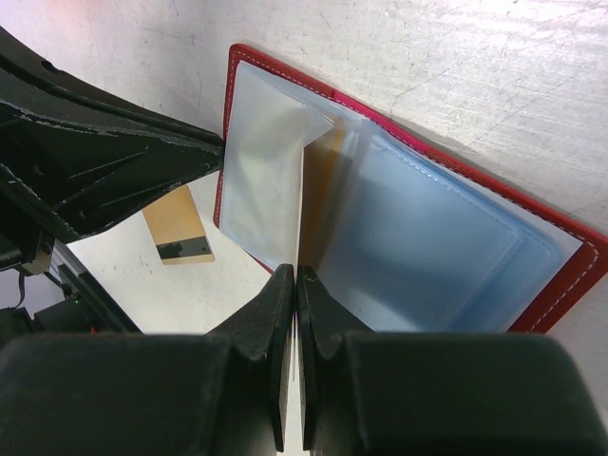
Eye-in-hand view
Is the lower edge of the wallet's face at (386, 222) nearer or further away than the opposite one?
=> Further away
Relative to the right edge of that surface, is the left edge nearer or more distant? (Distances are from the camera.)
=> More distant
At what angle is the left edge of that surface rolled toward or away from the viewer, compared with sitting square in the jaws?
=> 41 deg away
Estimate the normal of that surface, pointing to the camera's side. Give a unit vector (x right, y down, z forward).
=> [-0.66, 0.27, -0.70]
